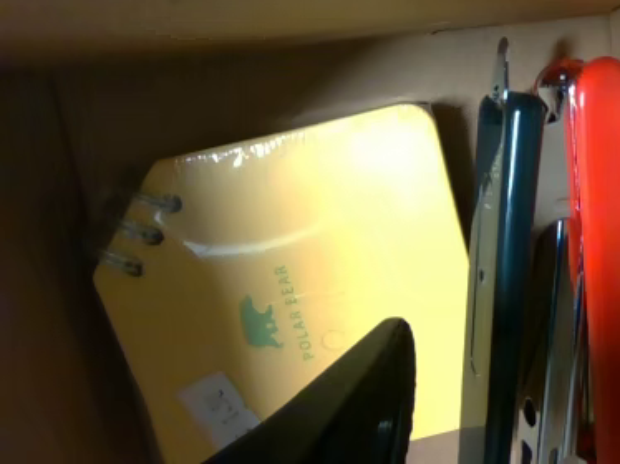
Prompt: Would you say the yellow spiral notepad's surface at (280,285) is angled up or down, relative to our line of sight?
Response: down

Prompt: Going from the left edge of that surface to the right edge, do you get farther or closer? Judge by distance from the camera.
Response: closer

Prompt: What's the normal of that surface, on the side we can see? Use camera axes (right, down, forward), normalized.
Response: [-0.30, 0.27, -0.92]

